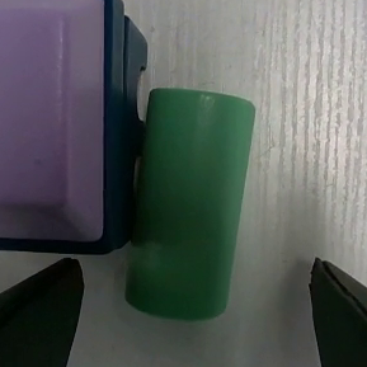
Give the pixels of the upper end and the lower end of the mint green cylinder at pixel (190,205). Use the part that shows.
(202,91) and (178,319)

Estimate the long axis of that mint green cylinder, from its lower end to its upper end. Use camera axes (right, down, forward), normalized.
(0.11, -0.99, -0.13)

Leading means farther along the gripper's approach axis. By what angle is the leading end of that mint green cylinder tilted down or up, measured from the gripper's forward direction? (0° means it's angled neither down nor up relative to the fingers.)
Up by 50°

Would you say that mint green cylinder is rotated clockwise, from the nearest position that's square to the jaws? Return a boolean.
True

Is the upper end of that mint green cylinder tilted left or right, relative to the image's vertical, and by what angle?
Right by 6°

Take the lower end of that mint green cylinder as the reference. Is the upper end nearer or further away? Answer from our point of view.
Nearer

